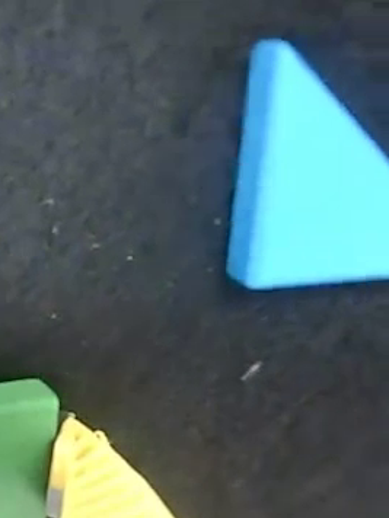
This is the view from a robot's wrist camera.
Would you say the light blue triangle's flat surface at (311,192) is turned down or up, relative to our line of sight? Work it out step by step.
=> Normal (right, down, forward): x=0.39, y=0.27, z=-0.88
Result: down
